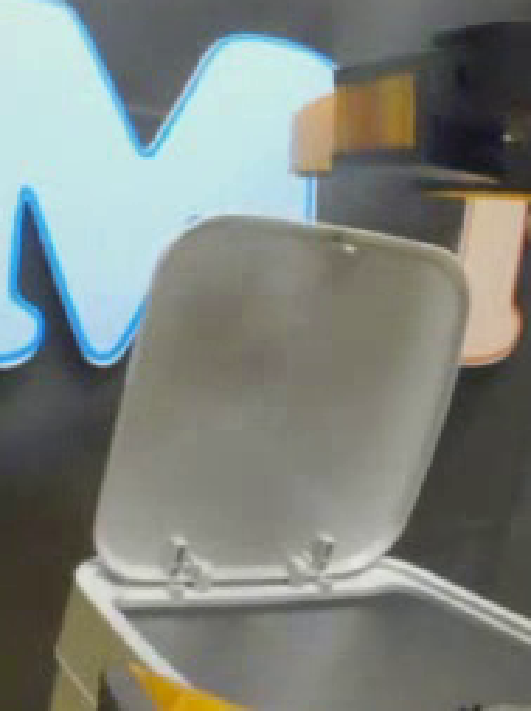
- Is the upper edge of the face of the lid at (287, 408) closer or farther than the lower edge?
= closer
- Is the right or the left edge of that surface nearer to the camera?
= left
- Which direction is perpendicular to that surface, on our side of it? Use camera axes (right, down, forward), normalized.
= [0.50, 0.20, -0.84]
